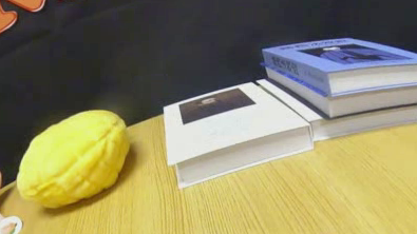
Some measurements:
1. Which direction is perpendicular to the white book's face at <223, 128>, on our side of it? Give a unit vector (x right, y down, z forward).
[-0.30, -0.90, -0.32]
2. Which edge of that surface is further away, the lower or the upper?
upper
